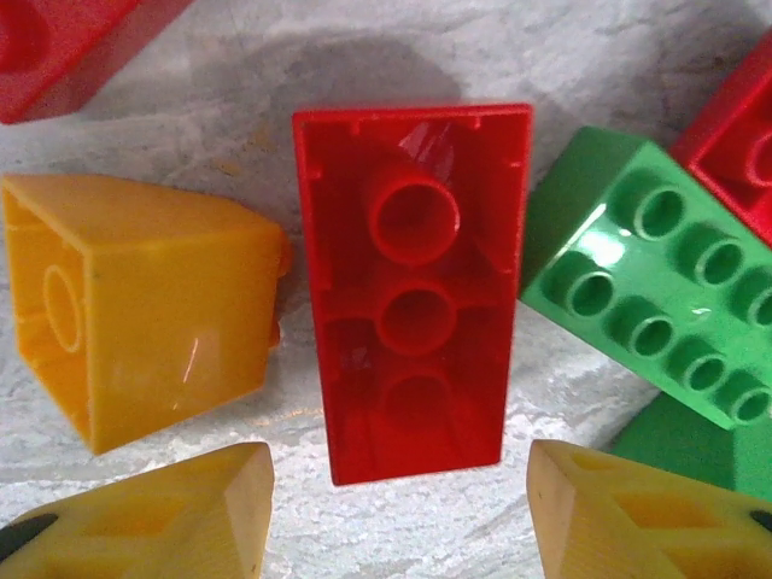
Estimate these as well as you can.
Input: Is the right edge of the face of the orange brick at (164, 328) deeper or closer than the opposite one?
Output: Deeper.
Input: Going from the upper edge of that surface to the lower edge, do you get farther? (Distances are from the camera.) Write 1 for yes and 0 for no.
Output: 1
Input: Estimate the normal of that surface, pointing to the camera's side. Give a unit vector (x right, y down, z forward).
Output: (0.76, 0.39, -0.51)
